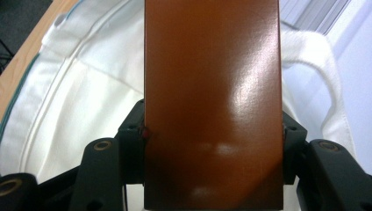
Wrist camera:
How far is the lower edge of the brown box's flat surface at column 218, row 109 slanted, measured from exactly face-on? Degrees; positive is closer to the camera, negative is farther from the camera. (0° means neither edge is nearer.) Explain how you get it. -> Normal (right, down, forward): [-0.06, -0.03, -1.00]
Result: 0
